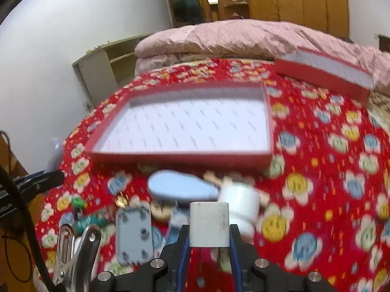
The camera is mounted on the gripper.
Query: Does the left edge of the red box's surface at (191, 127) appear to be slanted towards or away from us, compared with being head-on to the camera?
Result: away from us
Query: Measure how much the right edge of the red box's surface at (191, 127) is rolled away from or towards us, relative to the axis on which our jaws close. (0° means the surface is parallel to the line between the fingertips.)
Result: towards us by 8 deg
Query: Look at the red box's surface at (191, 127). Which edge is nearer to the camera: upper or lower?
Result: the lower edge
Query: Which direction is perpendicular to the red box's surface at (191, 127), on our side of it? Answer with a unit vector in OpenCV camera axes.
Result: x=-0.20, y=-0.69, z=-0.70
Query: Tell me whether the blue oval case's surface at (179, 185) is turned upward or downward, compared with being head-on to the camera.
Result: upward
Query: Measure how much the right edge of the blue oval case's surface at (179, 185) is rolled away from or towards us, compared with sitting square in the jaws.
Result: away from us by 4 deg
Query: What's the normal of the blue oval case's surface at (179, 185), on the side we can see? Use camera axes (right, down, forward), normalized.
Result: x=0.02, y=-0.85, z=-0.53
